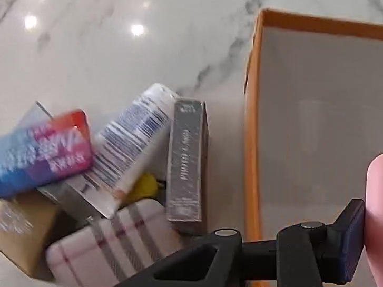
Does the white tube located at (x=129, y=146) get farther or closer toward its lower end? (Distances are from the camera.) Closer
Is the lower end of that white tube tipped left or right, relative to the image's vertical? Left
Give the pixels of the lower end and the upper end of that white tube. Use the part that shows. (x=91, y=206) and (x=171, y=89)
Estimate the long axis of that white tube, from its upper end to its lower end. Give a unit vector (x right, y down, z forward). (-0.53, 0.76, -0.37)
